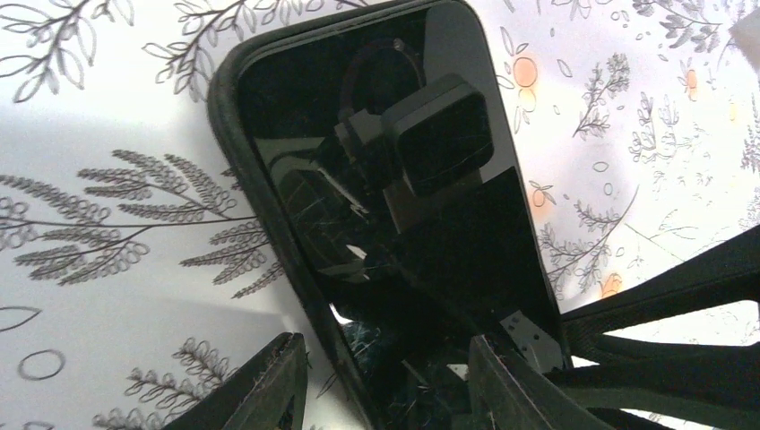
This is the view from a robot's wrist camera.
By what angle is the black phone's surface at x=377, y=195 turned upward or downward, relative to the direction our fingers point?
21° up.

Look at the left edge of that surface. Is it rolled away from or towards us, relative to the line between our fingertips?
Towards.

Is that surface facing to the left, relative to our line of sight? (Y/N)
N

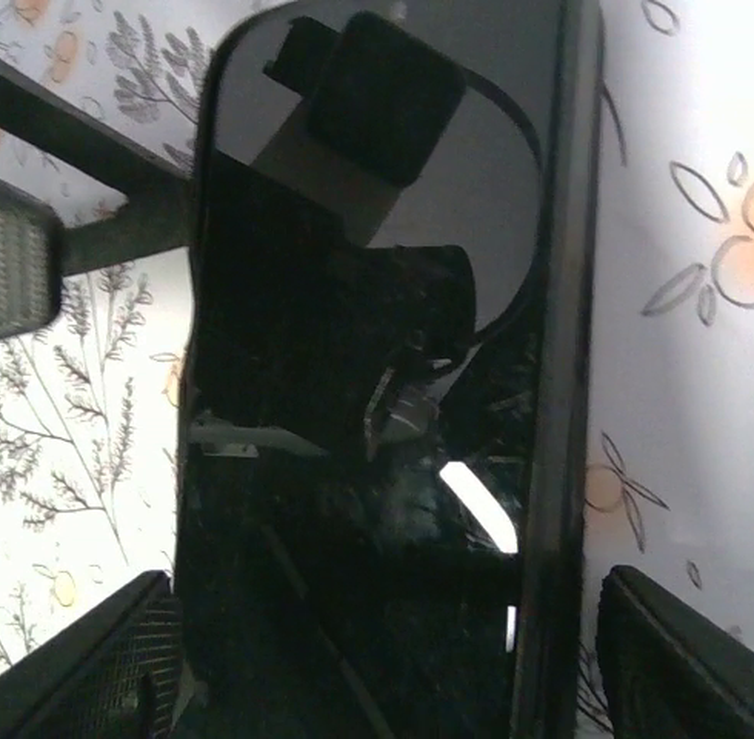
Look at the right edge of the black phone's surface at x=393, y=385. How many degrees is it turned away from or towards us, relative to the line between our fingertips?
18° towards.

